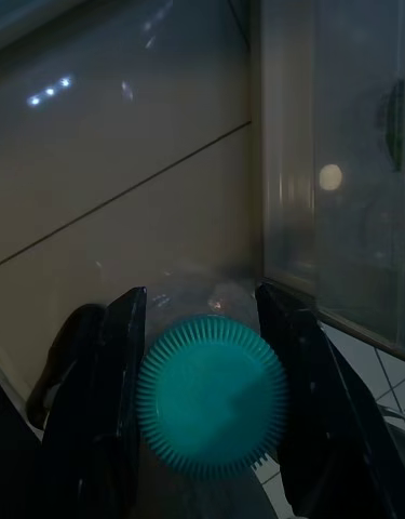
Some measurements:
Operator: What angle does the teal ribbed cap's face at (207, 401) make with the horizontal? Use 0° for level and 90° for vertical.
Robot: 19 degrees.
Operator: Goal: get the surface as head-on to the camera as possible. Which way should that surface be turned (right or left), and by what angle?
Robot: Turn it 6 degrees left.
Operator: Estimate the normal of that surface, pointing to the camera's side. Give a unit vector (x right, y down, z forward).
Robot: (0.09, -0.07, -0.99)
